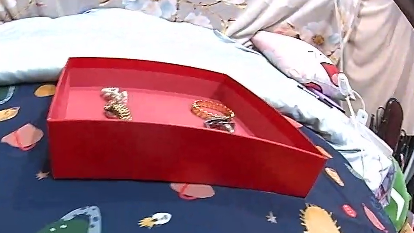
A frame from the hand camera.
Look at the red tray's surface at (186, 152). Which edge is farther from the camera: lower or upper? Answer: Lower.
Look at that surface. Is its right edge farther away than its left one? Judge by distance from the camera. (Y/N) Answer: Y
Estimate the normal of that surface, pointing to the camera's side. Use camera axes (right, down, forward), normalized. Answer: (0.33, 0.43, -0.84)
